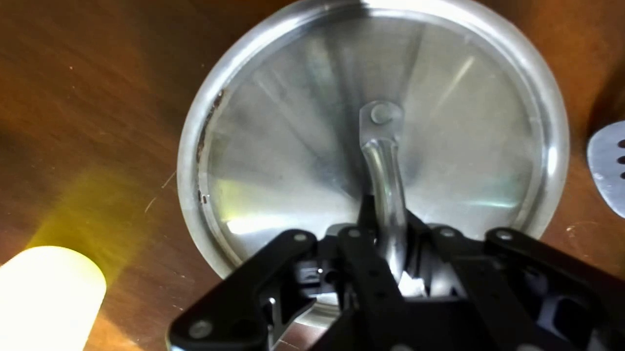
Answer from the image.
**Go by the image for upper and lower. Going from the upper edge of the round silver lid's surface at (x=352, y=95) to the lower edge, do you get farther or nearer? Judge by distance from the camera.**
farther

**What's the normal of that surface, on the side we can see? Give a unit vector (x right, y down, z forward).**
[-0.01, 0.38, -0.92]

